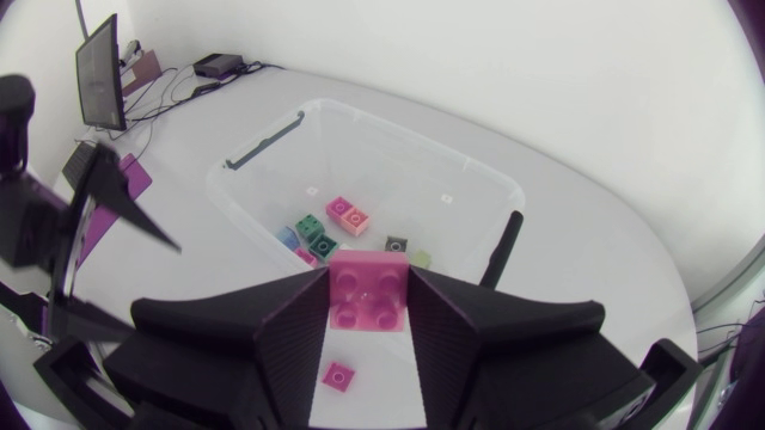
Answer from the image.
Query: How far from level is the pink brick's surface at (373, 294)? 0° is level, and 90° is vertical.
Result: 43°
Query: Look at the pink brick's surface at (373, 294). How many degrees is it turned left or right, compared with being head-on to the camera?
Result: 1° right
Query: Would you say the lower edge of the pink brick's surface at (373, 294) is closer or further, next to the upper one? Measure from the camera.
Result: further
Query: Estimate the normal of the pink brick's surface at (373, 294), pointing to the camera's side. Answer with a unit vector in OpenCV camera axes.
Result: x=0.05, y=0.12, z=-0.99
